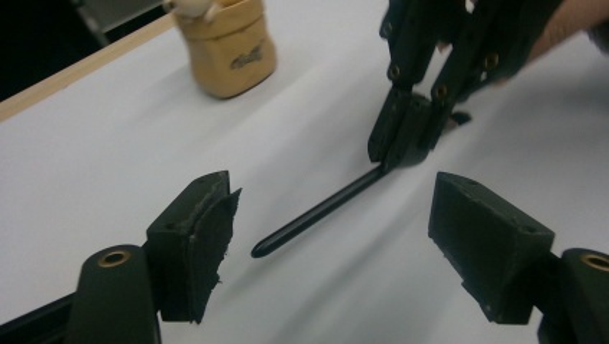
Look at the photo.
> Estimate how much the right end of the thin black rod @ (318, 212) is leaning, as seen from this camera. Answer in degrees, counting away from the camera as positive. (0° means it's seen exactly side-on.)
18
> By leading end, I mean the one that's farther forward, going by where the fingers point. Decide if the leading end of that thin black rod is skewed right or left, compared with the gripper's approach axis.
Right.
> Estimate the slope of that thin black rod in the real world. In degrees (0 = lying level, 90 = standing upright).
3 degrees.
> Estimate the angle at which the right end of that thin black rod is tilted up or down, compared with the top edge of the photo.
34 degrees up.
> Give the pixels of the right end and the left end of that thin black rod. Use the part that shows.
(384, 168) and (252, 256)
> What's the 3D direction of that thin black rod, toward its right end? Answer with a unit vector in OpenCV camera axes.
[0.81, -0.49, 0.32]
